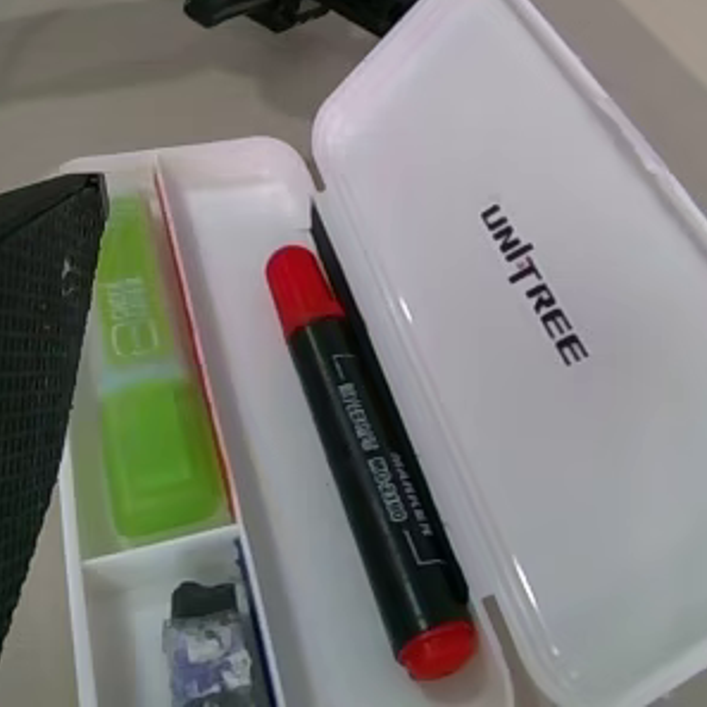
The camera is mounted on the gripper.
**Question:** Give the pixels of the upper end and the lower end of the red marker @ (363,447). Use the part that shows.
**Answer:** (282,249) and (455,672)

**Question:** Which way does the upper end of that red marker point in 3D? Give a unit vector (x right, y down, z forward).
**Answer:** x=-0.34, y=-0.76, z=0.55

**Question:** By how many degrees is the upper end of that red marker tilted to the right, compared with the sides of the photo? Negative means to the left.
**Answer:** -22

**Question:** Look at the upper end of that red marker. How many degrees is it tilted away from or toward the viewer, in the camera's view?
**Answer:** 30° away from the viewer

